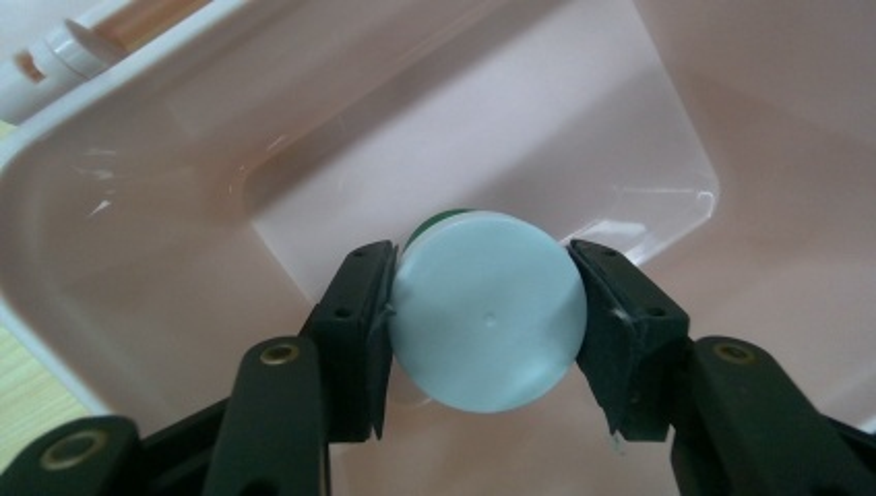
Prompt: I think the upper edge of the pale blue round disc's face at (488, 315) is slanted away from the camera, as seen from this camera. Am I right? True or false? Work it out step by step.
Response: Normal (right, down, forward): (0.04, 0.12, -0.99)
Result: false

